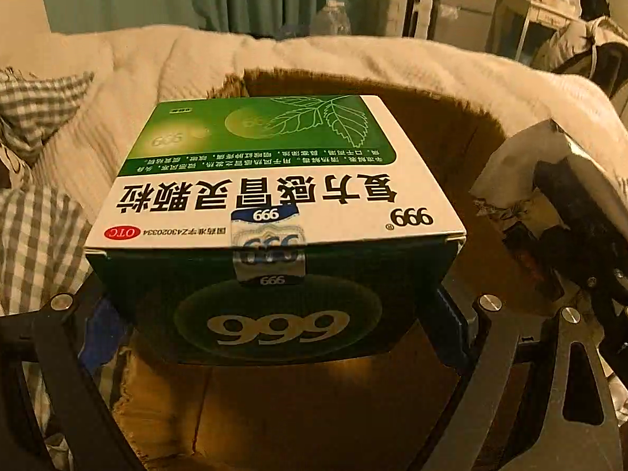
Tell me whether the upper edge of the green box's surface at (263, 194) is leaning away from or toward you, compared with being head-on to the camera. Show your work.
Normal (right, down, forward): (0.06, -0.62, -0.78)
Result: away
